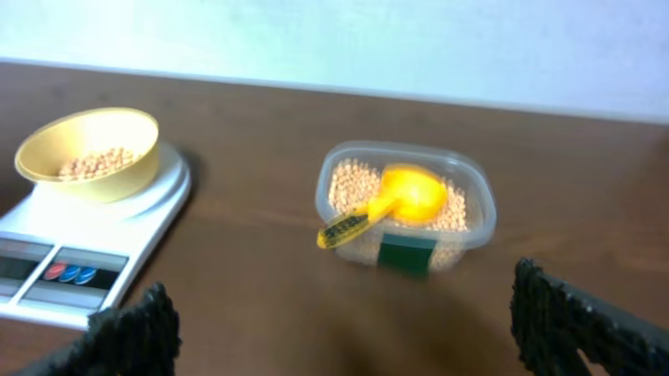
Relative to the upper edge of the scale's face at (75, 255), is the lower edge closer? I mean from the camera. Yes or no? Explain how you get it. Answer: Normal (right, down, forward): x=0.05, y=-0.67, z=-0.74
Result: yes
